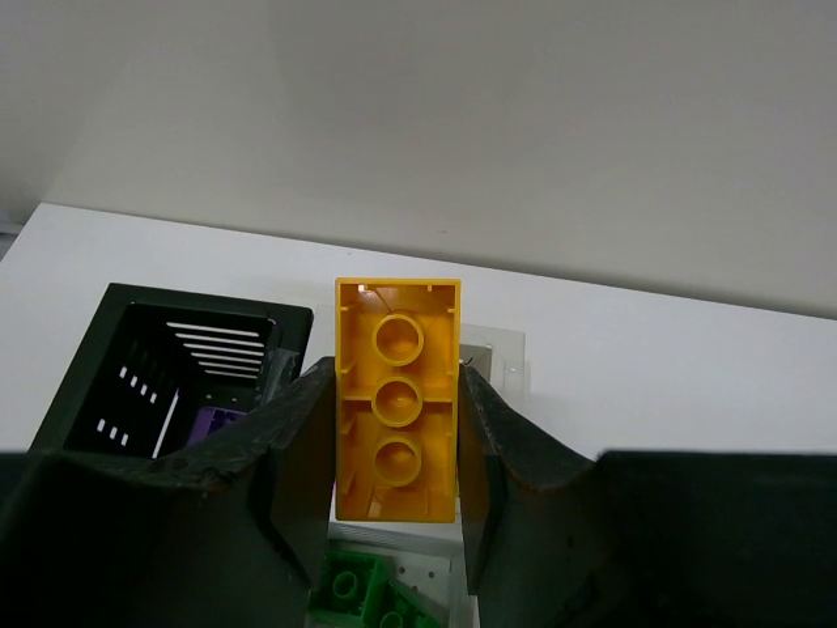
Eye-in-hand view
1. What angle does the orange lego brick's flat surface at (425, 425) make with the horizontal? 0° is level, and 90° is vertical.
23 degrees
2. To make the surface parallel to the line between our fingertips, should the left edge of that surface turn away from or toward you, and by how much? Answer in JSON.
{"turn": "none", "degrees": 0}
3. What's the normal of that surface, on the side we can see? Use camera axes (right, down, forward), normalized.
(0.00, -0.12, -0.99)
